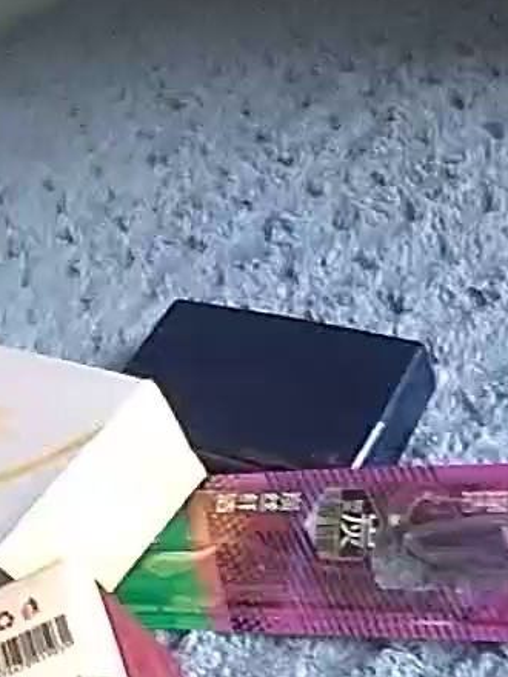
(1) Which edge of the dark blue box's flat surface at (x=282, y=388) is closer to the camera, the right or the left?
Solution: the right edge
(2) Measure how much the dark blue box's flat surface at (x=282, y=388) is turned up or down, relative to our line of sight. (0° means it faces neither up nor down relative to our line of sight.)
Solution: up by 44°
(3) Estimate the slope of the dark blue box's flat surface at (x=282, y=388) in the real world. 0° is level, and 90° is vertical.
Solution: 3°
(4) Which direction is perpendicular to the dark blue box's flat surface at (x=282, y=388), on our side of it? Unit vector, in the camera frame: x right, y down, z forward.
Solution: x=-0.28, y=-0.70, z=-0.66
